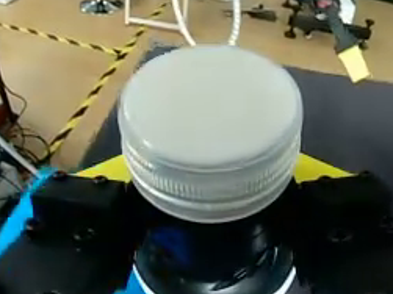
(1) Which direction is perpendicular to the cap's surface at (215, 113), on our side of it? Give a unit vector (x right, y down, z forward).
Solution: x=-0.03, y=-0.52, z=-0.86
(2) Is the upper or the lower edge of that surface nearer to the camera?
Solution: lower
